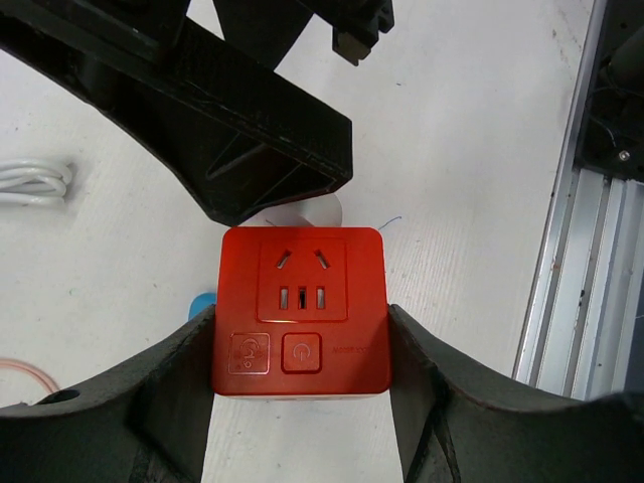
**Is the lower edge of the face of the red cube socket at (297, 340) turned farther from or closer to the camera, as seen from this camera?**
Closer

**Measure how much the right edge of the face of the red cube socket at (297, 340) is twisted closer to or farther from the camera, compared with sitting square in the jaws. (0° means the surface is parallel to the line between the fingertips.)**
2 degrees farther

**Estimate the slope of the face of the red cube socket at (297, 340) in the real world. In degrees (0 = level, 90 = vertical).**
14 degrees

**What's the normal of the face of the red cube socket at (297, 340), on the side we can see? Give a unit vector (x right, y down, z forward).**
[0.03, -0.42, -0.91]

